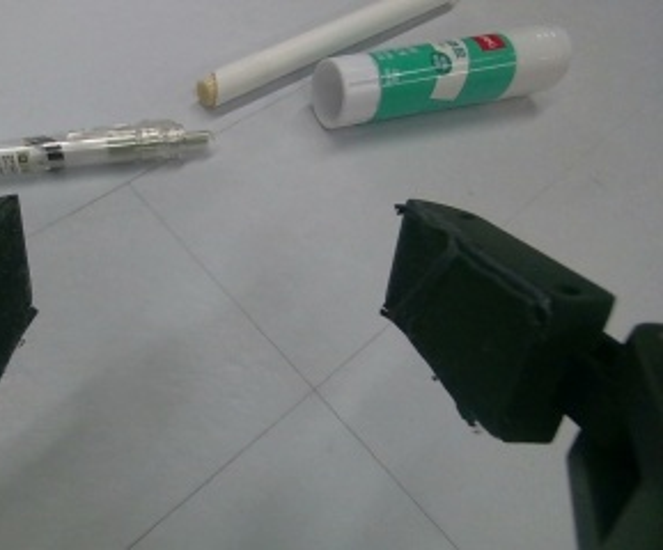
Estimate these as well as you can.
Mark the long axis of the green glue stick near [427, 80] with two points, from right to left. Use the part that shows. [570, 53] and [312, 101]
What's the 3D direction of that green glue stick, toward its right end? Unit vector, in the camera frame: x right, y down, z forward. x=0.88, y=-0.23, z=0.42
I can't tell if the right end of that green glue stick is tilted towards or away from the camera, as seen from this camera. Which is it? Away from the camera.
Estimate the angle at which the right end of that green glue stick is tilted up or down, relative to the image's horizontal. Up by 11°.
